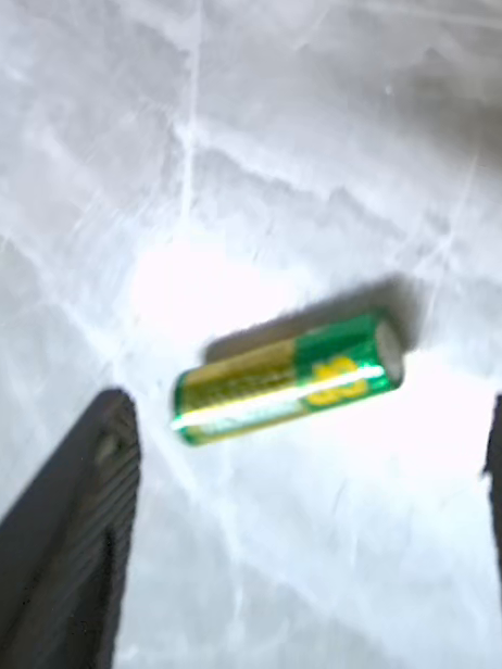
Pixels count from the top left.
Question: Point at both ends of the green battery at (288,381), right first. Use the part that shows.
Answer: (399,343) and (172,419)

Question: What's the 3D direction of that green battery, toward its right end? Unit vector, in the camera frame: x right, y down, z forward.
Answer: x=0.82, y=-0.25, z=-0.51

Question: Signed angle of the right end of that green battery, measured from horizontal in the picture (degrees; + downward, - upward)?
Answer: -18

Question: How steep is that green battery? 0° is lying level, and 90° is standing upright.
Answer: 1°

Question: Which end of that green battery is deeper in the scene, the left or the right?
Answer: left

